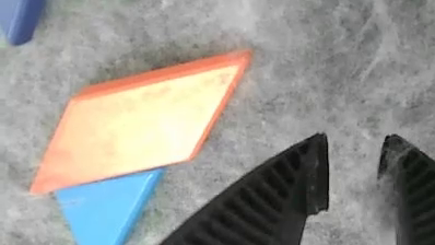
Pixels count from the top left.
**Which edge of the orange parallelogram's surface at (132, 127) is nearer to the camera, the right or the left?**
Right

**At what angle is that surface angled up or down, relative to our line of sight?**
Down by 27 deg

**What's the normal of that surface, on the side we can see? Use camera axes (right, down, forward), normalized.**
x=-0.28, y=0.41, z=-0.86

